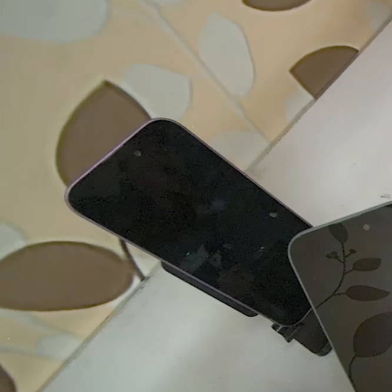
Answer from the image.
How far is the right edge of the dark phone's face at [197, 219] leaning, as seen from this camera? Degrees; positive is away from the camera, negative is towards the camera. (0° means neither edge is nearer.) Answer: 6
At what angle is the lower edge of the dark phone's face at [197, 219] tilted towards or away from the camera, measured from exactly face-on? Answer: Away by 7 degrees
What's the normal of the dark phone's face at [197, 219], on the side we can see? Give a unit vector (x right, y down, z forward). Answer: (0.10, 0.08, -0.99)
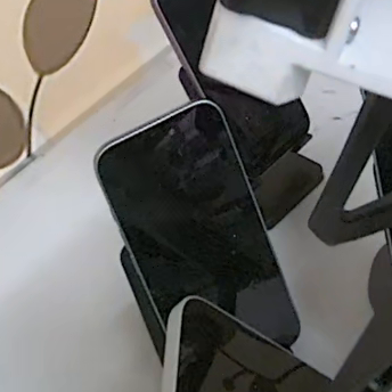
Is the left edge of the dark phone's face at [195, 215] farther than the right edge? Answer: No
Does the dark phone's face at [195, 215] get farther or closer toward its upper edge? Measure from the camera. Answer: Closer
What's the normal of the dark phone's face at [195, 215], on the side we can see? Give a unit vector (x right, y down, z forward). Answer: (0.25, 0.29, -0.92)
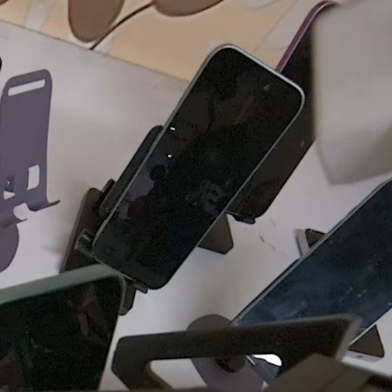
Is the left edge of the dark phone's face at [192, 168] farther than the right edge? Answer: No
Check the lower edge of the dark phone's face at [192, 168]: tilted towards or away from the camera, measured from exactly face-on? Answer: Away
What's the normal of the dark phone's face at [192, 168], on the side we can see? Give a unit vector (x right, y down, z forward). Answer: (0.14, 0.33, -0.93)
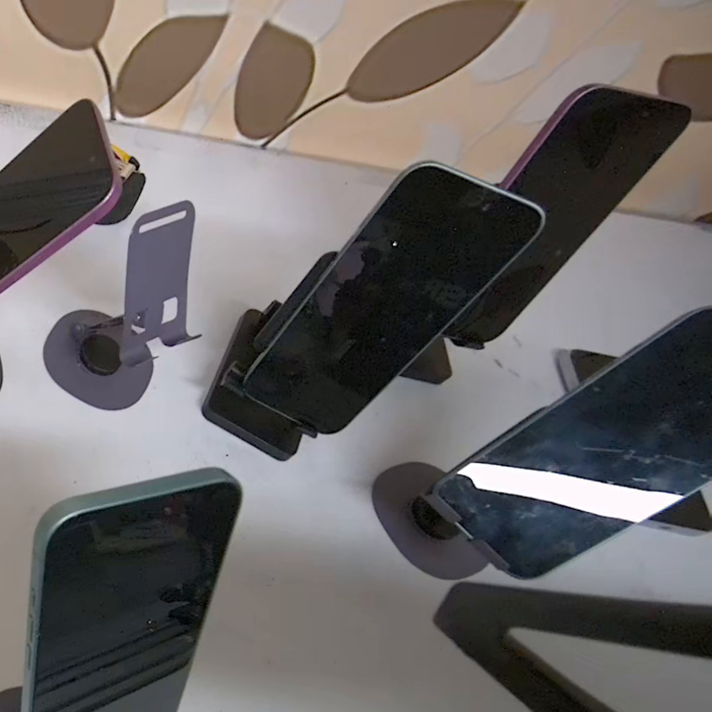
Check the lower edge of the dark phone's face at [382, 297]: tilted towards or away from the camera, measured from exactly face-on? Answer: Away
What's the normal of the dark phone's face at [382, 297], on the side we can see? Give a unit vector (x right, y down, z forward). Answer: (0.07, 0.43, -0.90)
